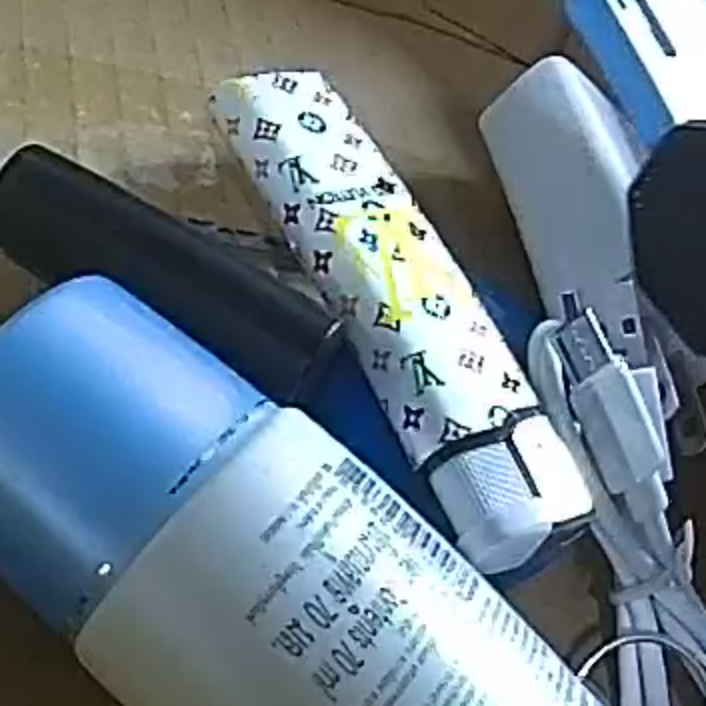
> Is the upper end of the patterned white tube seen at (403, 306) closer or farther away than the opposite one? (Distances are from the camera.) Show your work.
Ends: upper (236, 70); lower (544, 560)
Axis, lower to upper (right, down, forward): x=-0.48, y=-0.77, z=0.41
Result: Farther away.
